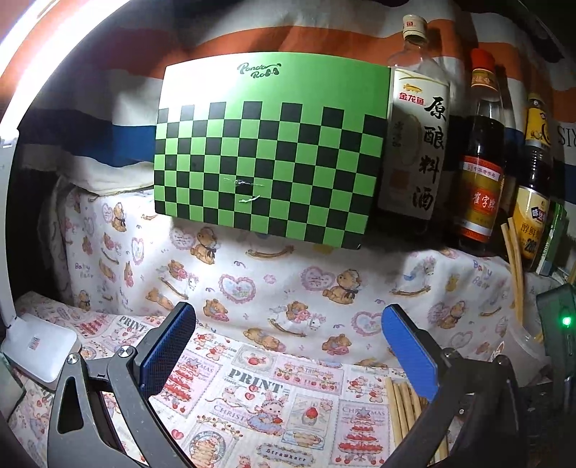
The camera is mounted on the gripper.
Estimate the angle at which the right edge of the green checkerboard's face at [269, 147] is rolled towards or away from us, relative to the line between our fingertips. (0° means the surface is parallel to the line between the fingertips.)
11° towards.
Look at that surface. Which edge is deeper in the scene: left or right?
Left.
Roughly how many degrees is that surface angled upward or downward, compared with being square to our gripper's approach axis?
7° down.
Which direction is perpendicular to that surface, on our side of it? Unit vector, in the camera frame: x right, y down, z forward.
x=-0.17, y=0.34, z=-0.92
